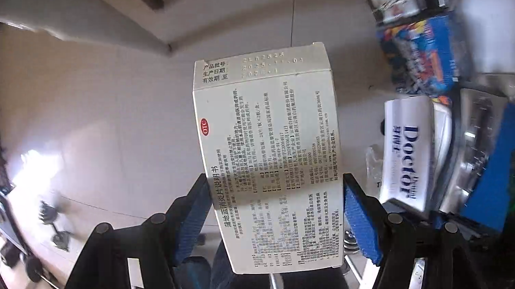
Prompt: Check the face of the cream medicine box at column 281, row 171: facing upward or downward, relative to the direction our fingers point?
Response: up

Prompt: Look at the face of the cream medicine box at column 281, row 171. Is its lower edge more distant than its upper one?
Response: yes

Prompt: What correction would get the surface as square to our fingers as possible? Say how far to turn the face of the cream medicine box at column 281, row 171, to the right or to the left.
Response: turn it 2 deg right

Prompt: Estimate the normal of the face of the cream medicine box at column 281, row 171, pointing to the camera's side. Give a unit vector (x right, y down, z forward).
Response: x=-0.11, y=0.19, z=-0.97

